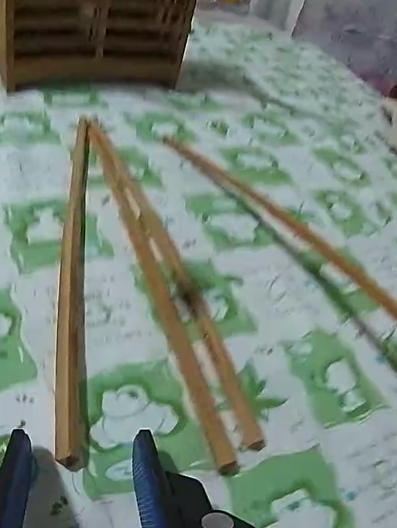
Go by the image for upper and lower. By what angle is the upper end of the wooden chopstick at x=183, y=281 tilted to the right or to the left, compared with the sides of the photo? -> 27 degrees to the left
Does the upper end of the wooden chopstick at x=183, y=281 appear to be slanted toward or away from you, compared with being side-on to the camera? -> away from me
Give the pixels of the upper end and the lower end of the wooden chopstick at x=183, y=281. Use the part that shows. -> x=94, y=122 and x=260, y=448
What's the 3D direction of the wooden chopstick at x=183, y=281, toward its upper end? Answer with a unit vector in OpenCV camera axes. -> (-0.40, -0.71, 0.58)
